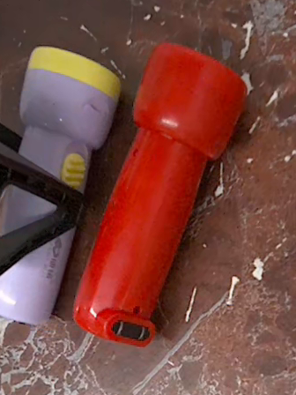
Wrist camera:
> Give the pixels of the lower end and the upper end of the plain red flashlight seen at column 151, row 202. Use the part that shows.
column 100, row 336 and column 207, row 56
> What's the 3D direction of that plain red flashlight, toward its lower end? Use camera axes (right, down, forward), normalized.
[-0.39, 0.92, 0.01]
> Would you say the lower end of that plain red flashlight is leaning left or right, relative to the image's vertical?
Left
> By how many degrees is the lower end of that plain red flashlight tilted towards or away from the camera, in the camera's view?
1 degree away from the camera
